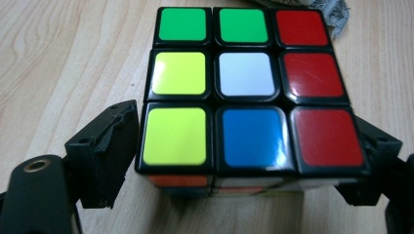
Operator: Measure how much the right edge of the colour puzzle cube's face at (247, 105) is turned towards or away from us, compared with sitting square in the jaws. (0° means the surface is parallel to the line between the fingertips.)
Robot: Towards by 1°
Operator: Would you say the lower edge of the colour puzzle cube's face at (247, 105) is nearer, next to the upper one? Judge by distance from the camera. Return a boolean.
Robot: True
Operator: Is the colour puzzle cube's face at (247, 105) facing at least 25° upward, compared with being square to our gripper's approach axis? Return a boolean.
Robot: True
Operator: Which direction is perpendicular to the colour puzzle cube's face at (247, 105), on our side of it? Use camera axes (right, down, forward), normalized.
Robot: [-0.02, -0.40, -0.91]
